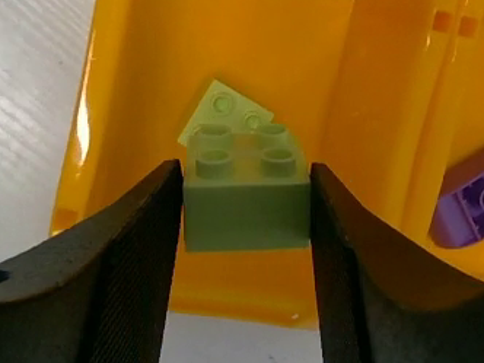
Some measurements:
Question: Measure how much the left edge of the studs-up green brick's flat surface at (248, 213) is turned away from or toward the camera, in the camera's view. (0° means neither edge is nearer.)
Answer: Toward by 4°

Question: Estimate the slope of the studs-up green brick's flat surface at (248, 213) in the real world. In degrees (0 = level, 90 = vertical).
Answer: 15°

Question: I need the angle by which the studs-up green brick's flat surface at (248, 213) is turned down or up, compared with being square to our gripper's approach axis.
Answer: Up by 28°

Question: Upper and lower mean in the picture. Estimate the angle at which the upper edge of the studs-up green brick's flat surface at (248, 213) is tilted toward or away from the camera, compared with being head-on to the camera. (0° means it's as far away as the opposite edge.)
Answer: Toward by 34°

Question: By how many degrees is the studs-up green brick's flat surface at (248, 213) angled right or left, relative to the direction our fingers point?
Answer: Right by 6°

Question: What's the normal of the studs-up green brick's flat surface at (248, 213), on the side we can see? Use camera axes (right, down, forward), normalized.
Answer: [0.04, 0.51, -0.86]

